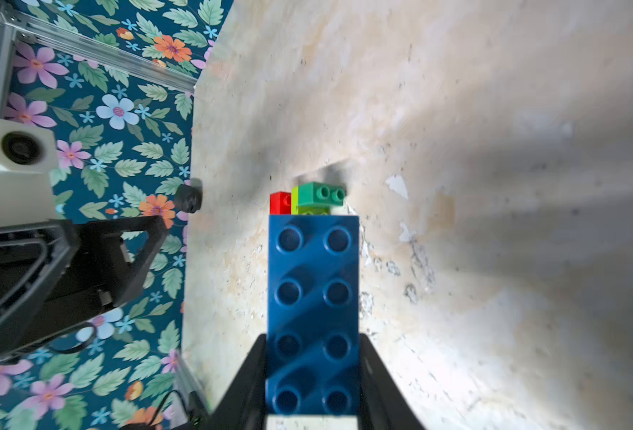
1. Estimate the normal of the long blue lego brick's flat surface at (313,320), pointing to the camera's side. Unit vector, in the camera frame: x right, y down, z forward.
(0.04, -0.08, -1.00)
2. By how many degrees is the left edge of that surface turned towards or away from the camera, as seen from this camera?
1° towards.
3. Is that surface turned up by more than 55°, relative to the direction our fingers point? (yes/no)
No.
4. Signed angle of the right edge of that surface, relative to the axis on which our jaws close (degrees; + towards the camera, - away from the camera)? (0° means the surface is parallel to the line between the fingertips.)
0
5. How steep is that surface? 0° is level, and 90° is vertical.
52°.
